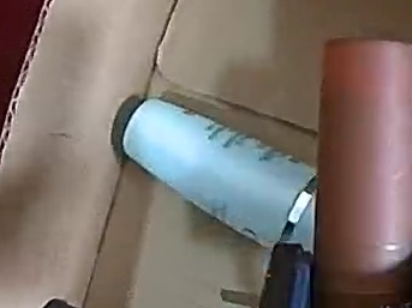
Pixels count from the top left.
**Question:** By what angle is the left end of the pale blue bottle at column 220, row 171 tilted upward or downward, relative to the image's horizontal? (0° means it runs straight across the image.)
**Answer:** 29° upward.

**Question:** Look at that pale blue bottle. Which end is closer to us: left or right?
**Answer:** The right end.

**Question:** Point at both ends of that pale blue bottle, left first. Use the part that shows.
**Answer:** column 118, row 114 and column 323, row 226

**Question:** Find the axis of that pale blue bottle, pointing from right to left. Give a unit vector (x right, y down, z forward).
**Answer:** [-0.81, -0.44, 0.40]

